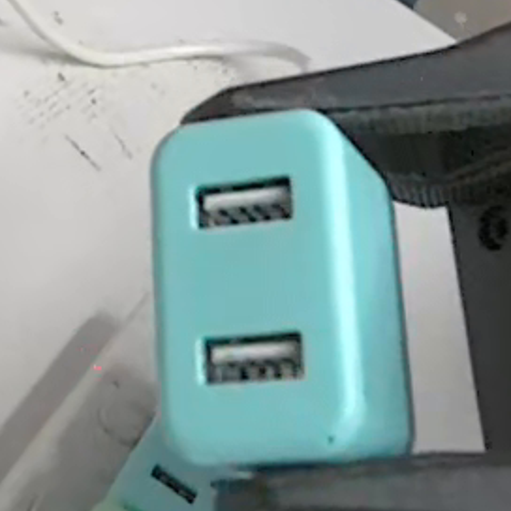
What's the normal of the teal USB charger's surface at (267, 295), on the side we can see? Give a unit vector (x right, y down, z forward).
x=-0.18, y=-0.14, z=-0.97
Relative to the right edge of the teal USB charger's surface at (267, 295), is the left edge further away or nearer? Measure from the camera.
further away
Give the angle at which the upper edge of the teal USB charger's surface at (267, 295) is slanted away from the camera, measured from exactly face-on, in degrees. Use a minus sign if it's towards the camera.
6
